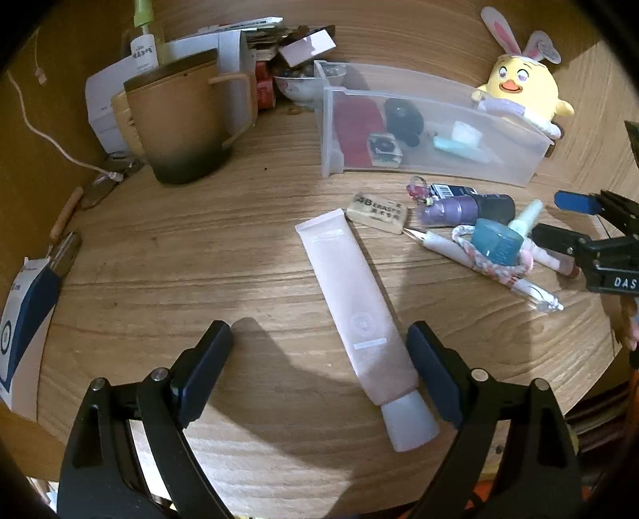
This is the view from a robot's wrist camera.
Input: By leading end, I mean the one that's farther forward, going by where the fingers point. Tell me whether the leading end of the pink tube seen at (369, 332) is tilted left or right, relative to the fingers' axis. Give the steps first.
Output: Ends: upper (317, 215); lower (416, 448)
Axis, lower to upper (right, down, forward): [-0.30, -0.77, 0.57]
Fingers: [-0.01, -0.27, 0.96]
Result: Left
